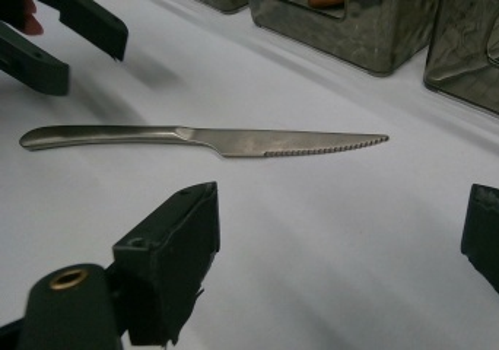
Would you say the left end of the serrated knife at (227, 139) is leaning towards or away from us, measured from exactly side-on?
Away from us

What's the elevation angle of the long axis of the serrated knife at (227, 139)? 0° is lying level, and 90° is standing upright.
2°

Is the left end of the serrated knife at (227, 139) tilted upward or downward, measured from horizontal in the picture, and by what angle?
Upward by 3°

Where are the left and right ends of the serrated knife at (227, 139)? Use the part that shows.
(20, 129) and (386, 147)

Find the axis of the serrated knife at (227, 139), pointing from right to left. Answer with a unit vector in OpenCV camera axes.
x=-0.95, y=-0.06, z=0.31

